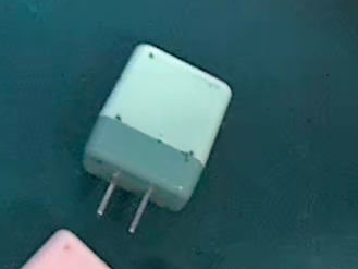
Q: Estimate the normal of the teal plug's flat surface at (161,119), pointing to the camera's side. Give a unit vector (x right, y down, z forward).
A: [0.17, -0.31, -0.93]
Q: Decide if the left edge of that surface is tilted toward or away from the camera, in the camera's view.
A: toward the camera
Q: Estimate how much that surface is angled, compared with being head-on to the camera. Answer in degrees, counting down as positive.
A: -20
